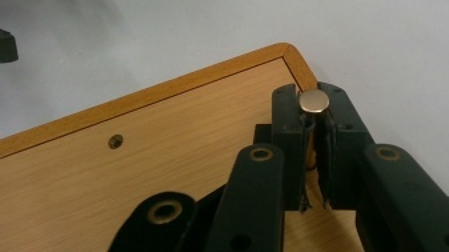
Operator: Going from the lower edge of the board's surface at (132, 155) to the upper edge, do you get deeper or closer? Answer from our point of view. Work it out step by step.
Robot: Normal (right, down, forward): (-0.19, -0.41, -0.89)
Result: Deeper.
